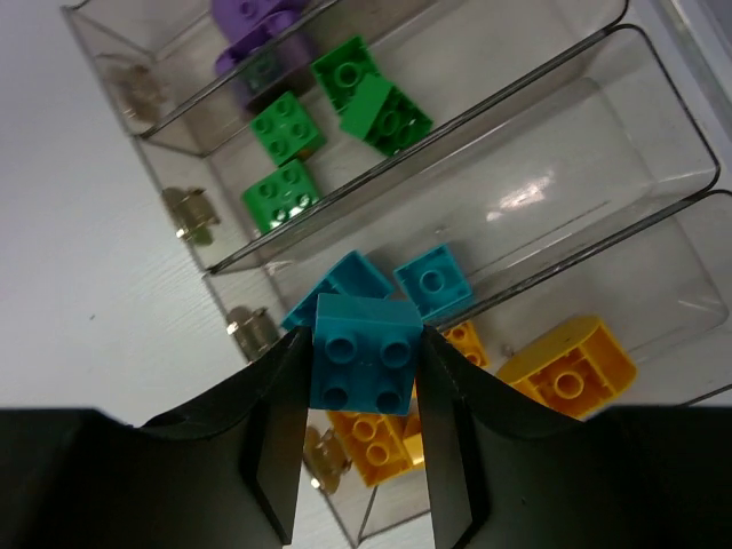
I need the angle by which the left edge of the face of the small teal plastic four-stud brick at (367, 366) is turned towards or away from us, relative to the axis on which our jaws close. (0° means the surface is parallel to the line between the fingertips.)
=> Towards us by 3 degrees.
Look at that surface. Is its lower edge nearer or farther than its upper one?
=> Farther.
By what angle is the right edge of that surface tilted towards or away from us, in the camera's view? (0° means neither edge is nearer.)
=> Away from us by 3 degrees.
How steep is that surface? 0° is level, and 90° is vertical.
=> 16 degrees.
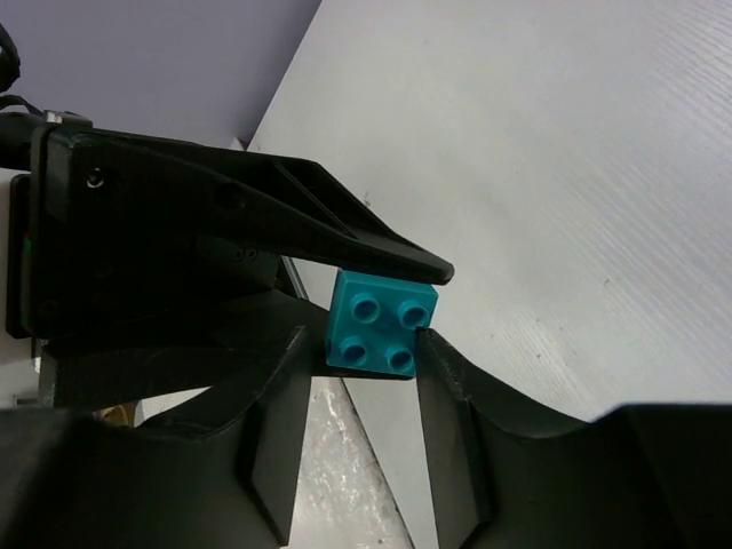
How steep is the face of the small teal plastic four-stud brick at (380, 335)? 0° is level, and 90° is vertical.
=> 57 degrees.
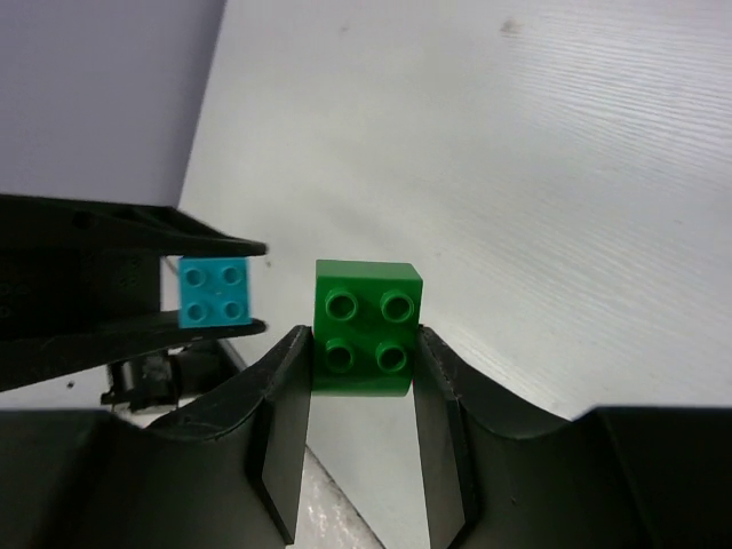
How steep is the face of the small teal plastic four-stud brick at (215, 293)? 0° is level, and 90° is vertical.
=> 57 degrees.
